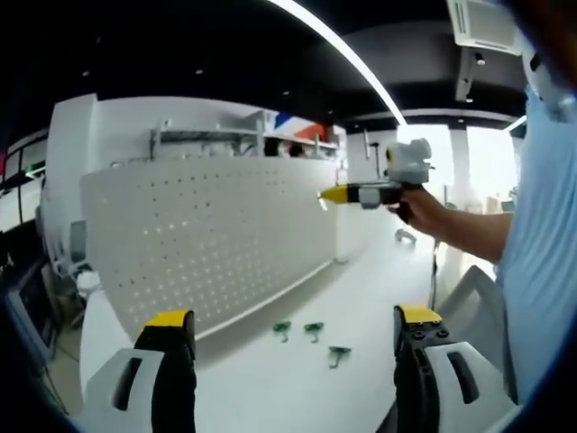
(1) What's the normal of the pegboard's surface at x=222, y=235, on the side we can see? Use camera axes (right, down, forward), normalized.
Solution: [0.72, 0.09, -0.68]
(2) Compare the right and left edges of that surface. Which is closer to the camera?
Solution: left
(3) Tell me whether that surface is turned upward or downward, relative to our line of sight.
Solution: down
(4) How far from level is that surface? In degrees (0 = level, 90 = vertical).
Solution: 90°
